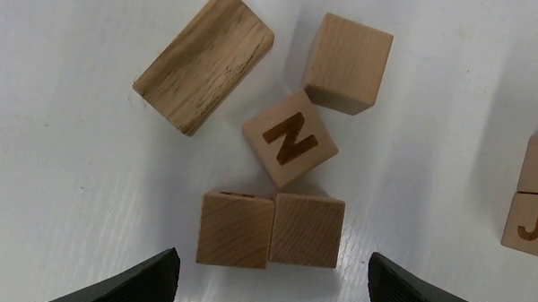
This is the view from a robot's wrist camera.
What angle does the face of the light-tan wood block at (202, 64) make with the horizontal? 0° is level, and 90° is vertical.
1 deg

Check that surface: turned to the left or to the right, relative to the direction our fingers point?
right

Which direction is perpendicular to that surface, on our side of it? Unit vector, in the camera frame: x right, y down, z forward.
(0.05, -0.07, -1.00)

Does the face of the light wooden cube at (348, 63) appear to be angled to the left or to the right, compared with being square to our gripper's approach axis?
right

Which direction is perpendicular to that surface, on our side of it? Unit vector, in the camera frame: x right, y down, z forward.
(0.05, -0.05, -1.00)

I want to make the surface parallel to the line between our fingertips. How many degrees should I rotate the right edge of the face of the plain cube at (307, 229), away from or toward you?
turn it toward me by 6 deg

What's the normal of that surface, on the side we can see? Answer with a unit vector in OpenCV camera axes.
(0.04, -0.03, -1.00)

